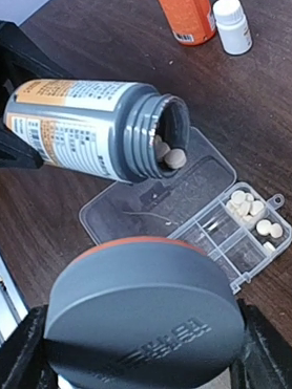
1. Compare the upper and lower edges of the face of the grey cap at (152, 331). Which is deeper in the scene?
lower
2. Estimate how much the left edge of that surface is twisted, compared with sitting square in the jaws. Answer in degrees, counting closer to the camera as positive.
4
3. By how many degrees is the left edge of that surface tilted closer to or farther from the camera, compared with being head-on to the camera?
closer by 8 deg
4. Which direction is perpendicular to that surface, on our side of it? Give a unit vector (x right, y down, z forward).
(0.08, 0.42, -0.91)
